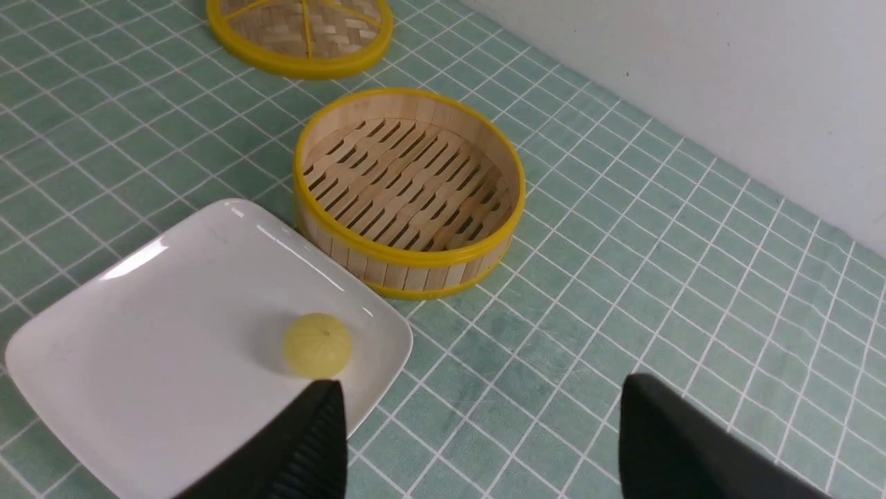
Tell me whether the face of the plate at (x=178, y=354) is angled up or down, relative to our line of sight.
up

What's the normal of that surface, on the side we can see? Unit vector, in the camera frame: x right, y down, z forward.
[0.19, -0.59, -0.78]

